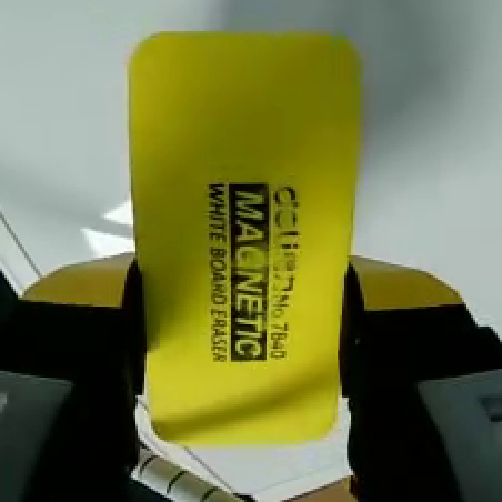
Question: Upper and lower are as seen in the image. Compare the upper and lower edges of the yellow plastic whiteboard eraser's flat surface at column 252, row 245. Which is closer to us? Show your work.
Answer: Normal (right, down, forward): [0.04, 0.35, -0.94]
Result: Upper.

